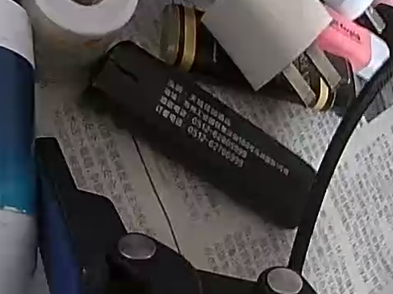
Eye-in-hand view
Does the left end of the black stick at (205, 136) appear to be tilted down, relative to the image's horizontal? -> No
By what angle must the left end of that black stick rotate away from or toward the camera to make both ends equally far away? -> Turn it away from the camera by 20 deg
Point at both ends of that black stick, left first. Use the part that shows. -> (98, 63) and (308, 209)
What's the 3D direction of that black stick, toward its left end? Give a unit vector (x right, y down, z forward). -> [-0.79, -0.53, -0.32]
